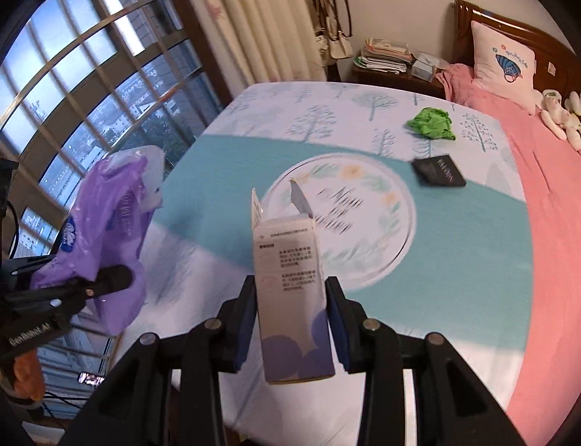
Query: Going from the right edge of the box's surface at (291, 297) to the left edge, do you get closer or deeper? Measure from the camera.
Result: deeper
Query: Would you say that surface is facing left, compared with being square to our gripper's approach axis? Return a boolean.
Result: true
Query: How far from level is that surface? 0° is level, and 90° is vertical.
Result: 10 degrees
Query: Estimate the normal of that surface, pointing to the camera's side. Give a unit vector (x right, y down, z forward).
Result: x=-0.15, y=-0.36, z=-0.92
